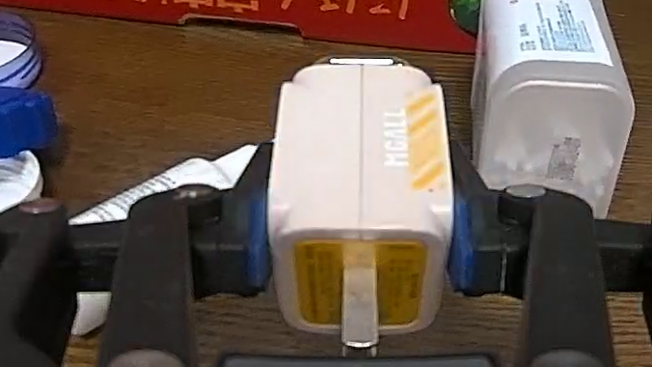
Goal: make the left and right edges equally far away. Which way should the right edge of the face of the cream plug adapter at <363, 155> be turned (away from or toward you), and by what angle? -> turn it 3 degrees toward me
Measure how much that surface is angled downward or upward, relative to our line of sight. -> 40 degrees up
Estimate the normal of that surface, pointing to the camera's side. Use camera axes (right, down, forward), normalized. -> x=0.00, y=-0.61, z=-0.79
